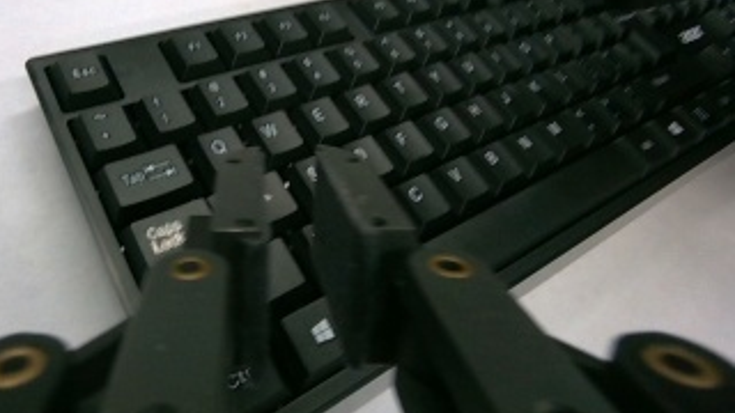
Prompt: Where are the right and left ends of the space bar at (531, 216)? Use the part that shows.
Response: (636, 159) and (440, 265)

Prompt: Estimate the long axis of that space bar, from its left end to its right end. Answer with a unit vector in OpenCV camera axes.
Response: (0.74, -0.33, 0.59)

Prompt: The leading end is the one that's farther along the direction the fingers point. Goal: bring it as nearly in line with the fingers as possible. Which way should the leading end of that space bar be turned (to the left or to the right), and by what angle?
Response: Turn it left by 60°

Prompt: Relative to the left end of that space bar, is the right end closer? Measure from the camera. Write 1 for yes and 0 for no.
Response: 0

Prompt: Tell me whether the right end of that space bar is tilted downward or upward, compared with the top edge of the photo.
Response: Up

